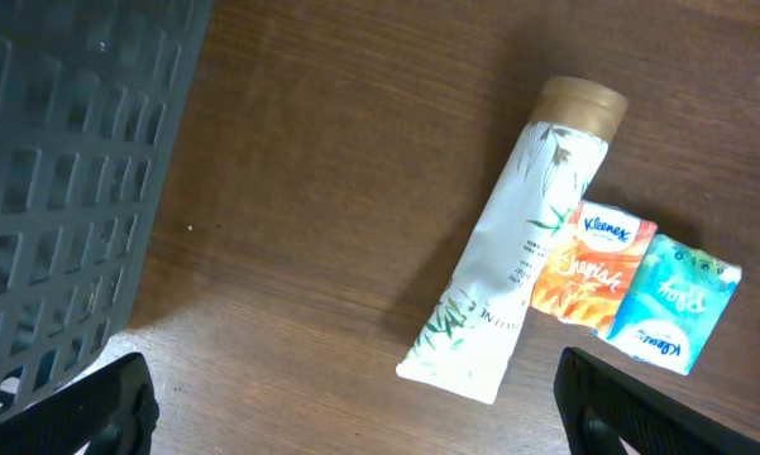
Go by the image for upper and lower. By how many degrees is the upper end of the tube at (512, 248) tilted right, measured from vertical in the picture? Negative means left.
26
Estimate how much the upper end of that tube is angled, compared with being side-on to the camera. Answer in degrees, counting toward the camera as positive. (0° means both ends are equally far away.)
6
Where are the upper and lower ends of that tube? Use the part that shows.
(593, 82) and (437, 398)
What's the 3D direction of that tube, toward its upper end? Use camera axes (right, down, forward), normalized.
[0.38, -0.91, -0.17]
